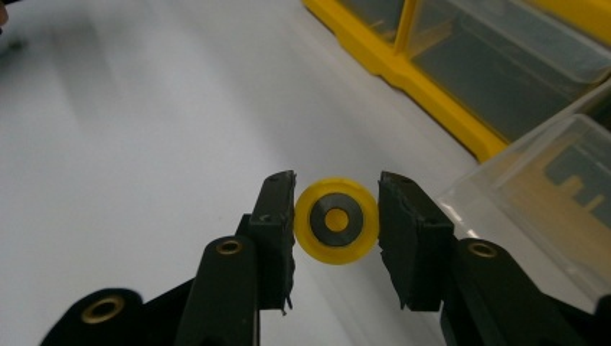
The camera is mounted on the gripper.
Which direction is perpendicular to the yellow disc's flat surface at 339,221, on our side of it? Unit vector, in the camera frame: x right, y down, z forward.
(-0.02, -0.02, -1.00)
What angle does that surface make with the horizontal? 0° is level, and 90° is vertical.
27 deg
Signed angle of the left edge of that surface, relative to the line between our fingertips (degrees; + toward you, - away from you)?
-2
